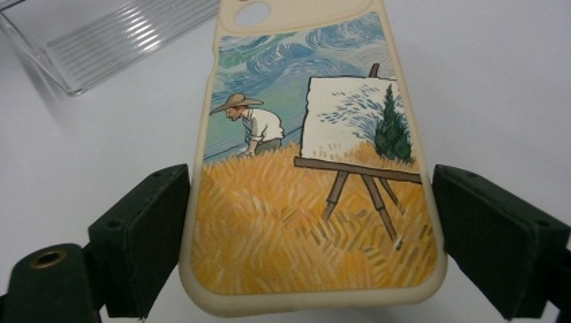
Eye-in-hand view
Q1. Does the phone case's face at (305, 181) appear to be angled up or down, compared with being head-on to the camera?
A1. up

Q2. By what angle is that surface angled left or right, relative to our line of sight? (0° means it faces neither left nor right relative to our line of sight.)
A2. 2 degrees left

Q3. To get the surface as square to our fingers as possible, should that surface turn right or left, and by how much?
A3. turn it 8 degrees right

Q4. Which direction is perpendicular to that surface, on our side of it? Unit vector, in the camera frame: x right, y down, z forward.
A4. x=-0.10, y=-0.40, z=-0.91

